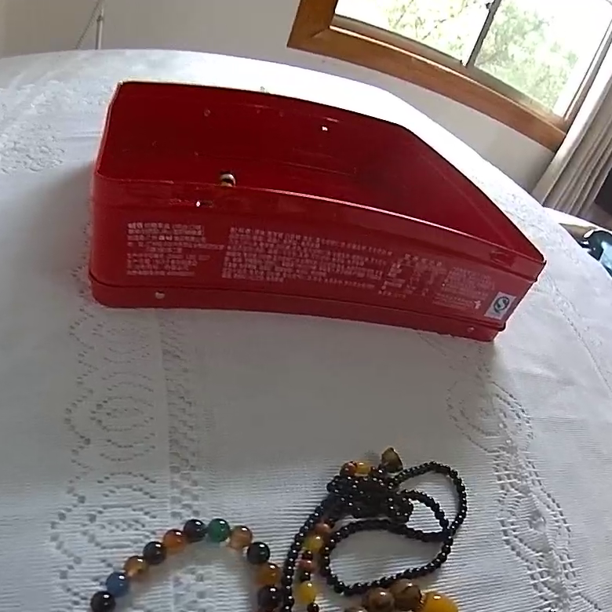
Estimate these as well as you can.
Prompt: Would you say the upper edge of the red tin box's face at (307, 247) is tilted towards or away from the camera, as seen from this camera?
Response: Towards the camera

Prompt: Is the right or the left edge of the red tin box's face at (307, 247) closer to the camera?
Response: The left edge

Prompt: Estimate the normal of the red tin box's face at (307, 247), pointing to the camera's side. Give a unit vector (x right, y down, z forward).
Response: (0.23, 0.62, -0.75)

